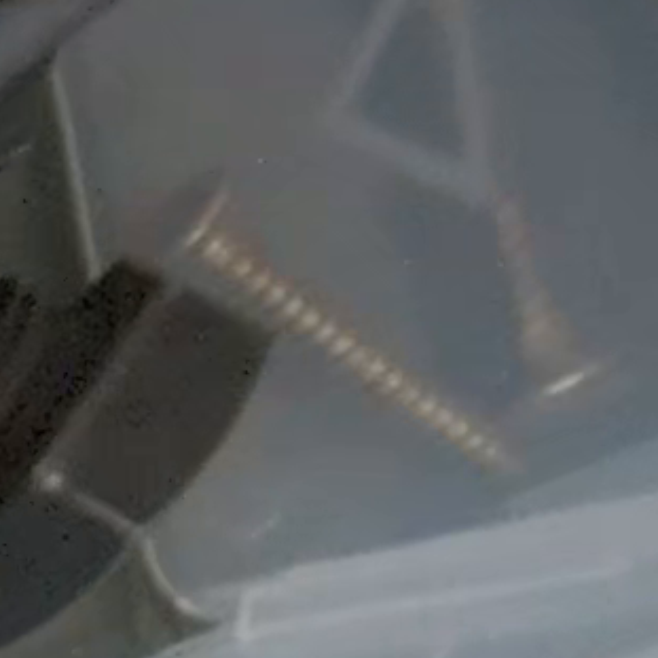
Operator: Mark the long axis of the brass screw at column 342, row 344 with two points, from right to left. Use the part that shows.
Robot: column 517, row 474 and column 177, row 223
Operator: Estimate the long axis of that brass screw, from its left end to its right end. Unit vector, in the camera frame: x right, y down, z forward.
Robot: x=0.64, y=0.59, z=-0.48
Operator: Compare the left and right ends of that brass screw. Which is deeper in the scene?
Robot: left
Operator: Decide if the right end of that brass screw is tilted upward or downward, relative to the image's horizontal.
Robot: down
